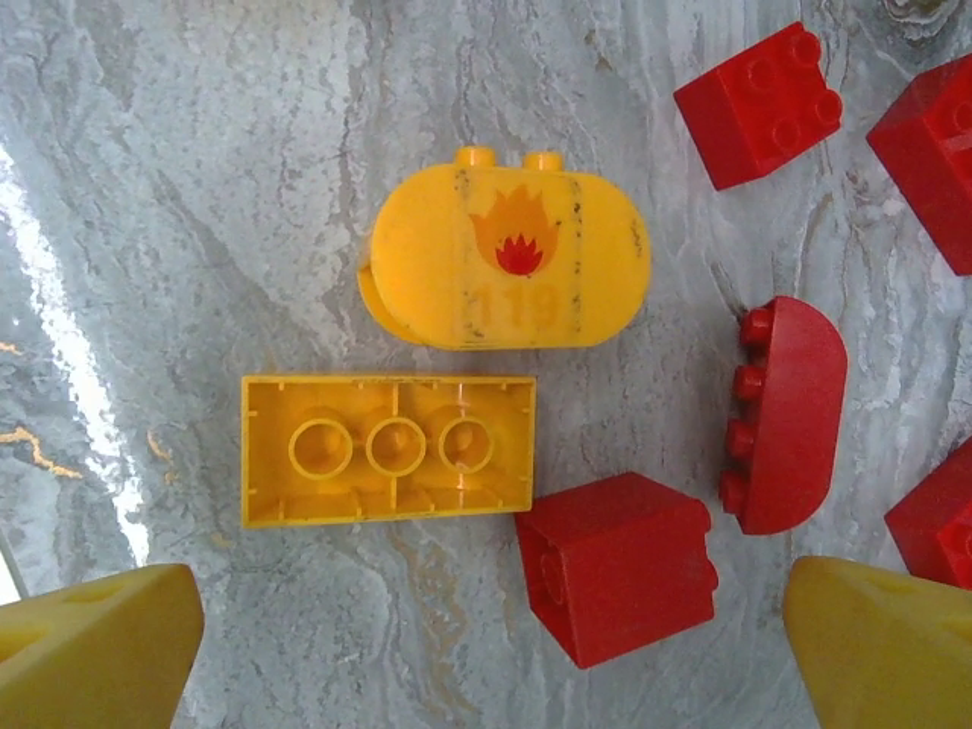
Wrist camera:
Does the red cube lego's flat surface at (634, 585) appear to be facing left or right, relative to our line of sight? right
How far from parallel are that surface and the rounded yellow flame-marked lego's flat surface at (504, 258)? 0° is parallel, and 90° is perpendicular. 2 degrees
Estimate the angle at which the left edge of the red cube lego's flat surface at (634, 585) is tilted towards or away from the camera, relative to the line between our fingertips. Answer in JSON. {"direction": "towards", "degrees": 17}
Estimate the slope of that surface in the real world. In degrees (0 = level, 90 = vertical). 2 degrees
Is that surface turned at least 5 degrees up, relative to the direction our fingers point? yes
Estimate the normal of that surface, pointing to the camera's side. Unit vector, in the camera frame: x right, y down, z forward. x=0.29, y=0.04, z=-0.96
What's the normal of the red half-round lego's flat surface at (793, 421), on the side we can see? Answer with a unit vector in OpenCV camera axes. x=-0.21, y=0.02, z=-0.98
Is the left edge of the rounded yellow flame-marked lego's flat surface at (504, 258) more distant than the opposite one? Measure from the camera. no
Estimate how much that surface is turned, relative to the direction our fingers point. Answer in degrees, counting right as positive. 19
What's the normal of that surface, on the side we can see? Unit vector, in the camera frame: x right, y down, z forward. x=0.30, y=0.07, z=-0.95
